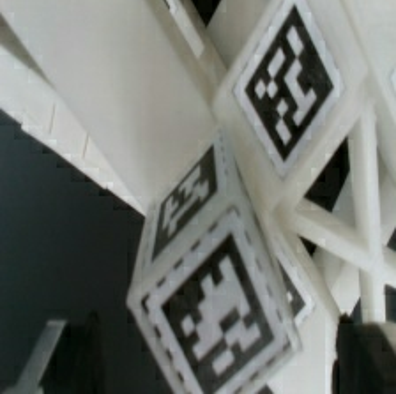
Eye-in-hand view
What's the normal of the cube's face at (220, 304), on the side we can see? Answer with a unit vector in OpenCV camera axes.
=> [0.01, 0.40, -0.92]
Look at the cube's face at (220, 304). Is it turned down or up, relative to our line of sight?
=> Down
